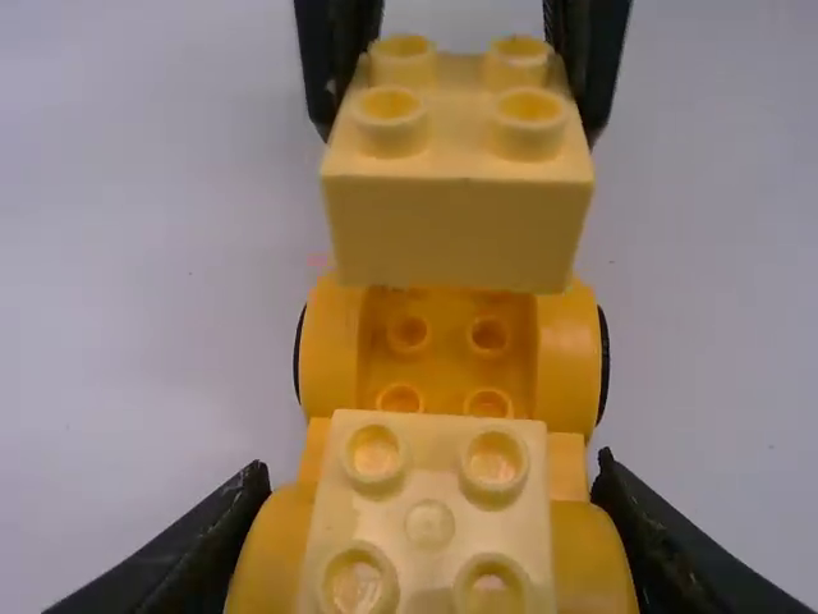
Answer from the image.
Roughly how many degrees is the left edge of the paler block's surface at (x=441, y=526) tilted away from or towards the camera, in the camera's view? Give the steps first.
Normal (right, down, forward): x=-0.08, y=-0.58, z=-0.81
Result: 1° away from the camera

